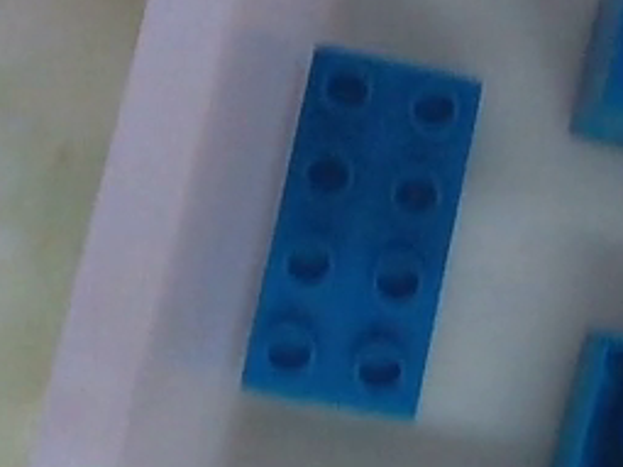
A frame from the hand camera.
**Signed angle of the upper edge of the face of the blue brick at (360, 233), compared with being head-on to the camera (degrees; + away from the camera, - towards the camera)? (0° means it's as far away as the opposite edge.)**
3

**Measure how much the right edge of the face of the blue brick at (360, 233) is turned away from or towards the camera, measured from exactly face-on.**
1° towards the camera

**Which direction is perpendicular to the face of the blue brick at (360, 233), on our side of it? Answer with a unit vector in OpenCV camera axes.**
(-0.07, -0.05, -1.00)

